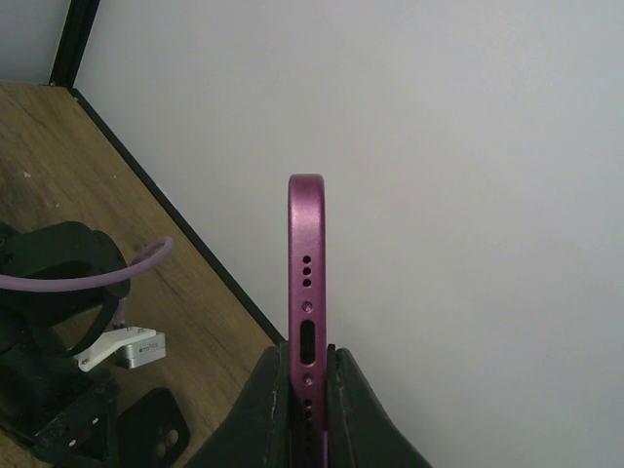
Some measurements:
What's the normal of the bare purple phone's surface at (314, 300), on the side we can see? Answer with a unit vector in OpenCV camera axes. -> [0.00, -0.07, -1.00]
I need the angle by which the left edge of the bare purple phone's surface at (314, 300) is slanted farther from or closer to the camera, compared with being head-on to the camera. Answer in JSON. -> {"direction": "none", "degrees": 0}
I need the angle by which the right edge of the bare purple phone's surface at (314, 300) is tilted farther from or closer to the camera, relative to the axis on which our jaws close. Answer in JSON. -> {"direction": "none", "degrees": 0}
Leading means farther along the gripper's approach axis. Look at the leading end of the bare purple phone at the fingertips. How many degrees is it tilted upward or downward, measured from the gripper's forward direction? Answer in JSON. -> {"direction": "up", "degrees": 62}
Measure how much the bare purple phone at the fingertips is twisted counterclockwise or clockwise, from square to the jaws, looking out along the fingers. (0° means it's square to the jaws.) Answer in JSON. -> {"direction": "CCW", "degrees": 1}
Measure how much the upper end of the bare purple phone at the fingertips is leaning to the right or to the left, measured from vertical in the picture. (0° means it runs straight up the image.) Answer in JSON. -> {"direction": "left", "degrees": 1}
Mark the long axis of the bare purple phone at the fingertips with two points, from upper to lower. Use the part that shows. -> (306, 174) and (310, 467)
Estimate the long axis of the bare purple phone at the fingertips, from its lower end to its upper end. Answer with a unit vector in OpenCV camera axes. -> [-0.01, -1.00, 0.06]
